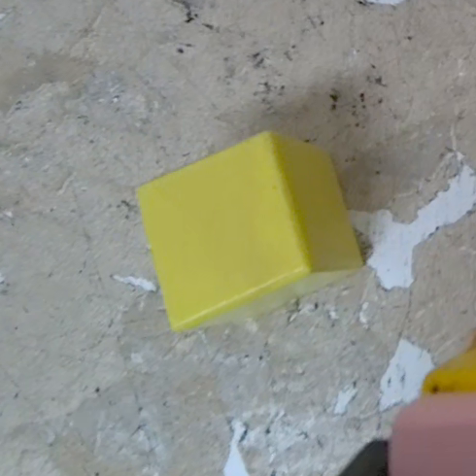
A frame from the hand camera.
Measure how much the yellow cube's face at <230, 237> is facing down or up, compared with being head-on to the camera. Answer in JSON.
{"direction": "up", "degrees": 1}

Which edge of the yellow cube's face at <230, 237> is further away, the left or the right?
Left.

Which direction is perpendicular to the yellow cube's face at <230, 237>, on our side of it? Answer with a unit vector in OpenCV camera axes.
x=-0.49, y=-0.01, z=-0.87

